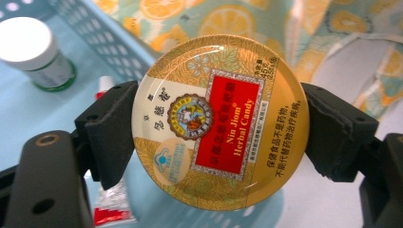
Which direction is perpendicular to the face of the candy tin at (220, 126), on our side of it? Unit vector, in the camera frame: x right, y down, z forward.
(-0.04, 0.02, -1.00)
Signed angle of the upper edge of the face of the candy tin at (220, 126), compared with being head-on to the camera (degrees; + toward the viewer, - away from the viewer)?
5
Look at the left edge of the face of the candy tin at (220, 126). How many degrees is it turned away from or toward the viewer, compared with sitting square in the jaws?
Away from the viewer by 3 degrees.
